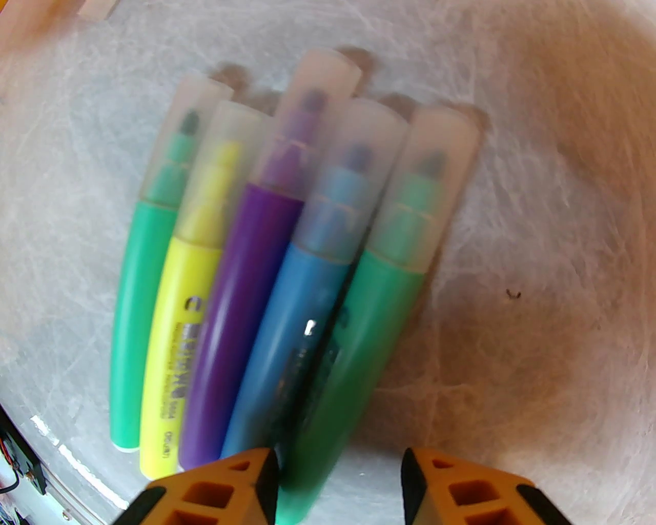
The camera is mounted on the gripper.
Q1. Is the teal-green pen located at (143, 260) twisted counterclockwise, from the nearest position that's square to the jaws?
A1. Nope.

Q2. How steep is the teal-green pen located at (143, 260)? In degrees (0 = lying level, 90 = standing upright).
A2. 3 degrees.

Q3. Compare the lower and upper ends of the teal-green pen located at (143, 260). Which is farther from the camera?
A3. Lower.

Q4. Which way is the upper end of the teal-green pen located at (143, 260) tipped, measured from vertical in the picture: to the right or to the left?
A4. Right.

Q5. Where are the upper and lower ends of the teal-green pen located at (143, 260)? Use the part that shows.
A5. (205, 77) and (125, 451)

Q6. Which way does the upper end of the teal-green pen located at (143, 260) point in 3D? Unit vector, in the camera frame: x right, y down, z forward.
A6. (0.34, -0.93, -0.14)

